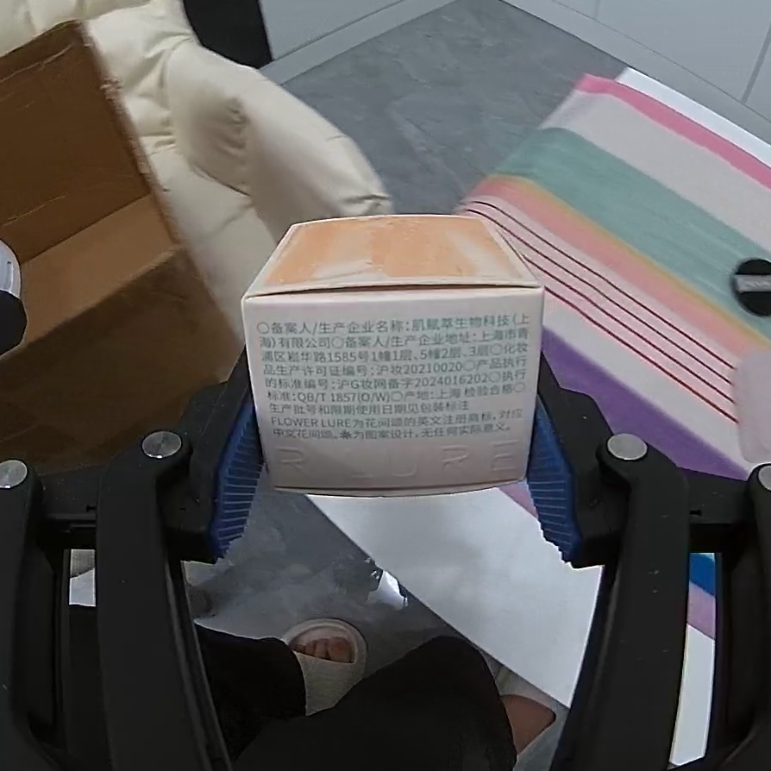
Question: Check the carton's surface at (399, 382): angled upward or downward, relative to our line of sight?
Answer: down

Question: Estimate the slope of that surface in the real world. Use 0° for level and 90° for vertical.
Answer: 49°

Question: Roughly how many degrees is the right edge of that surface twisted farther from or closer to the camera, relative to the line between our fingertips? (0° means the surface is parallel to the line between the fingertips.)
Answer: 0°

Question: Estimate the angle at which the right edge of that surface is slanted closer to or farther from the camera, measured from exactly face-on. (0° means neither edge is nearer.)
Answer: 2° farther

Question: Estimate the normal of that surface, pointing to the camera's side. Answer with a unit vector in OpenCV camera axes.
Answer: x=0.00, y=0.46, z=-0.89

